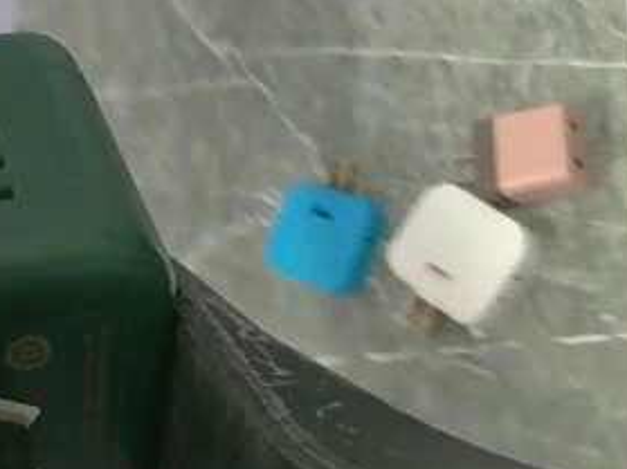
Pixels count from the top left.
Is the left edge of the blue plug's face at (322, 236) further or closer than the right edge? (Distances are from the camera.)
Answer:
further
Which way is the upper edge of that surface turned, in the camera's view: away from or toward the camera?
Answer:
away
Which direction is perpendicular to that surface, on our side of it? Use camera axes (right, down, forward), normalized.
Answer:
(-0.58, -0.29, -0.76)
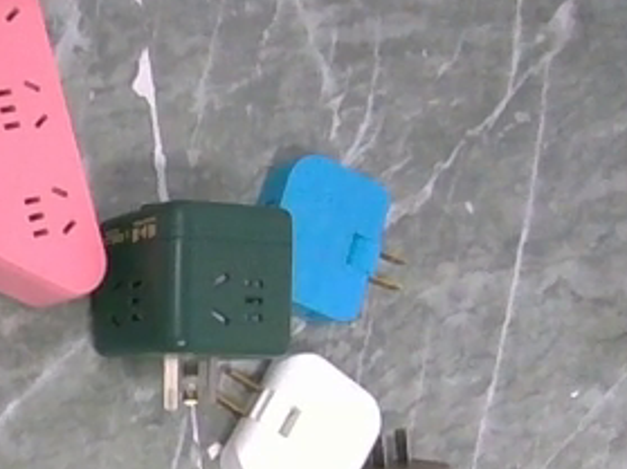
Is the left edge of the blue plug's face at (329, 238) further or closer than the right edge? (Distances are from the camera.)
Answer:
closer
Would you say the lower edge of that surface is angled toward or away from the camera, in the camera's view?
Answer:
toward
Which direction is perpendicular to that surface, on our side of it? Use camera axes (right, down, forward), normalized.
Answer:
(0.68, -0.12, -0.72)
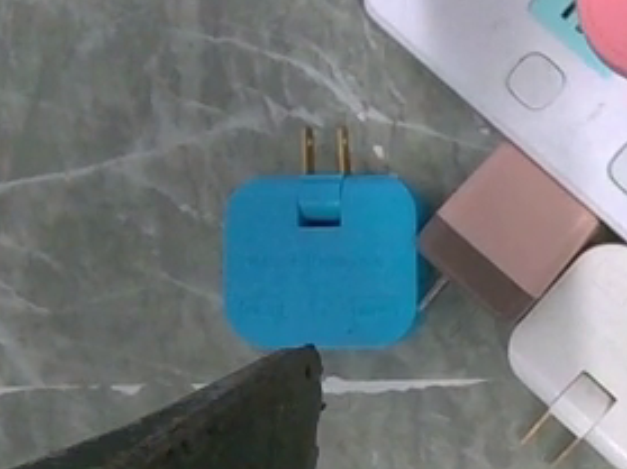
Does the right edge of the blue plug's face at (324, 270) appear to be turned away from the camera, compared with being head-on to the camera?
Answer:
no
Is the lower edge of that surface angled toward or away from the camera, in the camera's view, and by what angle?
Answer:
toward by 2 deg
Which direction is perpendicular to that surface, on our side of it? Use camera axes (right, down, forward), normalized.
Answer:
(-0.37, -0.06, -0.93)
